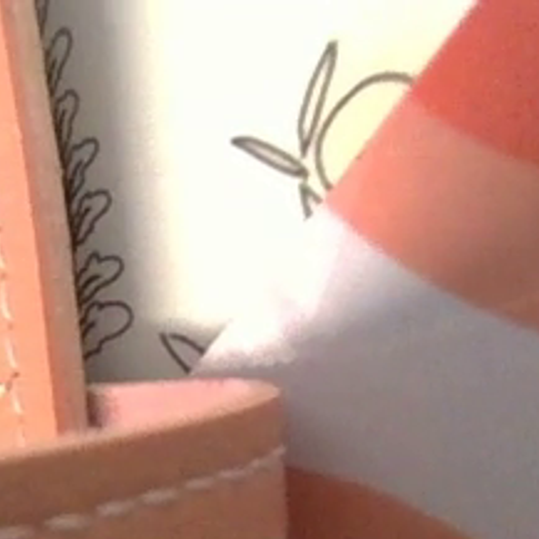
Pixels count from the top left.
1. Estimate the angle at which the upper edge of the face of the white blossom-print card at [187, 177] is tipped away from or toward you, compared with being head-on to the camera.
3° toward.
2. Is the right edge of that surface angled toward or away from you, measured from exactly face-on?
Toward.
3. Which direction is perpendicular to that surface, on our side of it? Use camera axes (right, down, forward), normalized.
x=-0.54, y=0.09, z=-0.84
